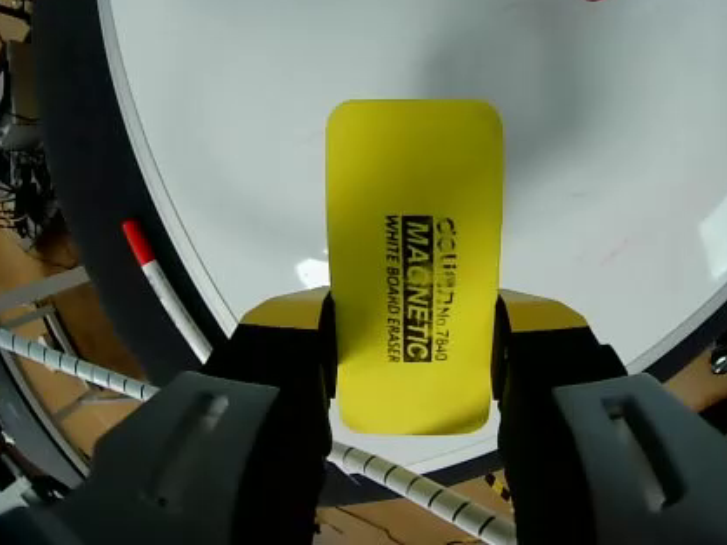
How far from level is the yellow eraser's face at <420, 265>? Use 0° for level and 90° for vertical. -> 5°
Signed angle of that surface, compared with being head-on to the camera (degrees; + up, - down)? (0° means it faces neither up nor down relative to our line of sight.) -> -15
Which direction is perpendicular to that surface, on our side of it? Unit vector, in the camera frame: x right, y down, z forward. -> (-0.17, 0.27, -0.95)
